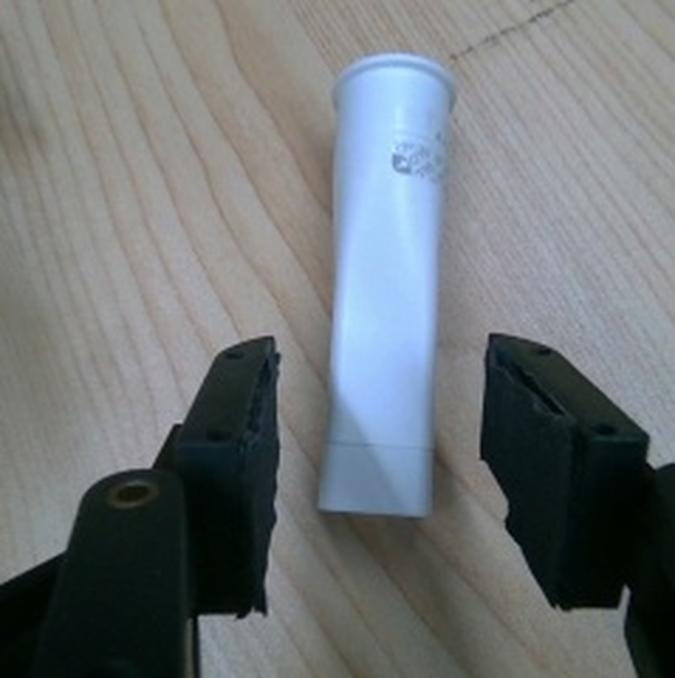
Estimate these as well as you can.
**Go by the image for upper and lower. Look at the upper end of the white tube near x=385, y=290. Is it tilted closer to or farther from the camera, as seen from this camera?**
farther

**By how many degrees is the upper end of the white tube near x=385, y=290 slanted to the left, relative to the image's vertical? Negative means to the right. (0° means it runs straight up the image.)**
-3

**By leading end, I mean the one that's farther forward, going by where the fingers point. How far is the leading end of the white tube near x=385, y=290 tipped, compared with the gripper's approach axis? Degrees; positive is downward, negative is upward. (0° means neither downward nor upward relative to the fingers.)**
-60

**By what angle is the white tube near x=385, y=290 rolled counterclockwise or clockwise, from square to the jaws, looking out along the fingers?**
4 degrees CW

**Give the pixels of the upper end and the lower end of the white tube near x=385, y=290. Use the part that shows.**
x=395, y=54 and x=374, y=514

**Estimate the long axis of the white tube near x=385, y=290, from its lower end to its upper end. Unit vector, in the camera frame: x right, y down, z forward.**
x=0.06, y=-0.98, z=0.20

